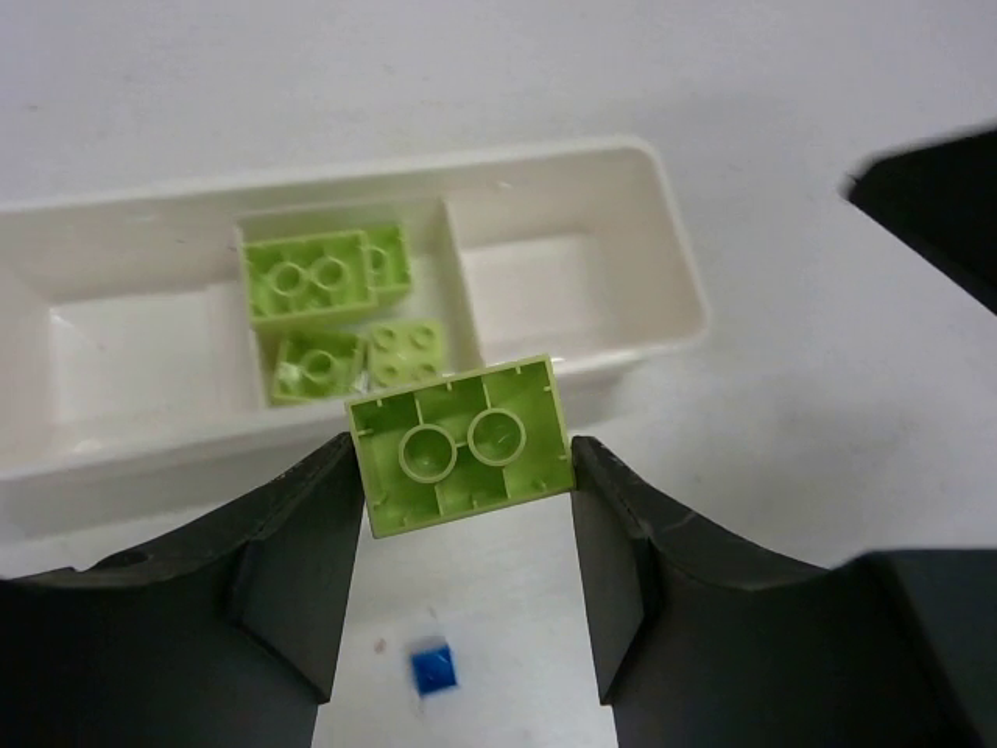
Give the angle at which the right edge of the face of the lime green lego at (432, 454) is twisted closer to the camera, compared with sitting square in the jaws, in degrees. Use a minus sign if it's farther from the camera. -7
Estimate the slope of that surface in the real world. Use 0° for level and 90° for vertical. 9 degrees
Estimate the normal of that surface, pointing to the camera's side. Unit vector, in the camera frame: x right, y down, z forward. x=0.10, y=-0.14, z=-0.98
